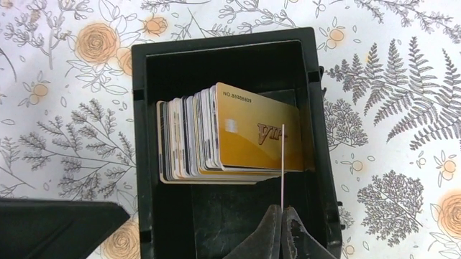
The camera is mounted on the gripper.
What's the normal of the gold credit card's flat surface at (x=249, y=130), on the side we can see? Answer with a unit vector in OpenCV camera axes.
(0.57, -0.24, -0.78)
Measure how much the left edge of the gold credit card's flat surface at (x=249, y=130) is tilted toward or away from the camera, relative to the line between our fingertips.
toward the camera by 45°
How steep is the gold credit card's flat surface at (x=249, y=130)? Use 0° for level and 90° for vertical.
44°
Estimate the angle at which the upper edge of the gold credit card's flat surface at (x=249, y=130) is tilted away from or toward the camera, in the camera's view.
away from the camera by 17°
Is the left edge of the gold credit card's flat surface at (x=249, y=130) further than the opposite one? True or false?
false
